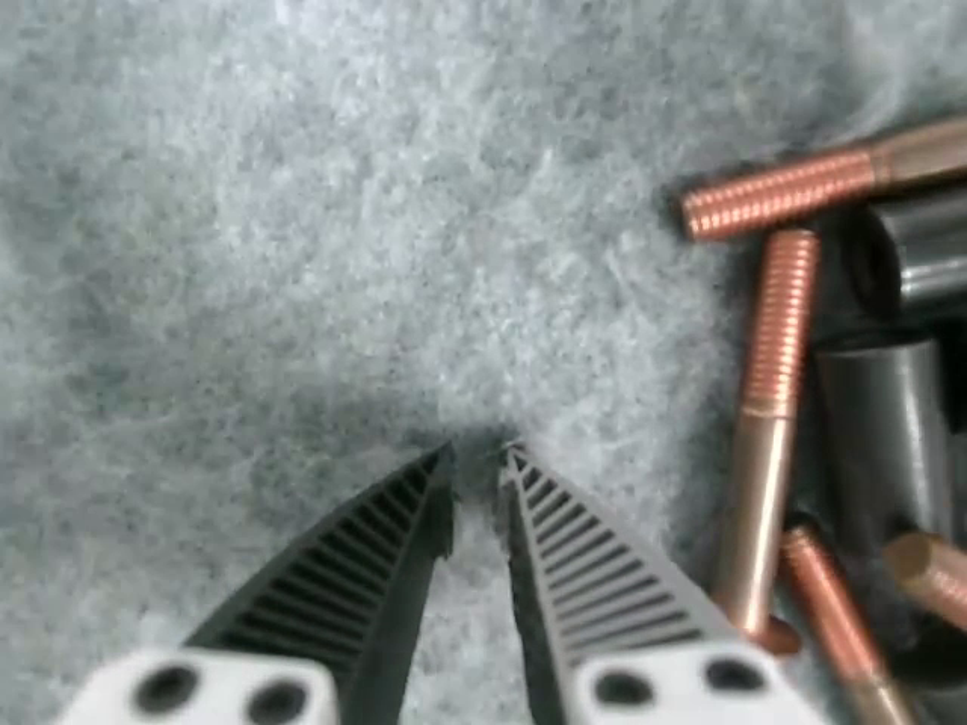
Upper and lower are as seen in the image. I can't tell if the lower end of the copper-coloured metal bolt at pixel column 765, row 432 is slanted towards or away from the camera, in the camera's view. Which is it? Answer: Away.
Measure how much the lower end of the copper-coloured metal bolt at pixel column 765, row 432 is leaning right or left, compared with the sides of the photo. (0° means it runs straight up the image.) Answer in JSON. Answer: {"direction": "left", "degrees": 8}
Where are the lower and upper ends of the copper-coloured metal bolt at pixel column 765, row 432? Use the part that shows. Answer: column 738, row 638 and column 793, row 229
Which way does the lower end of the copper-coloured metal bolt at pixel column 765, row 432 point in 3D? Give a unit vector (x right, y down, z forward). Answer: x=-0.10, y=0.99, z=0.09
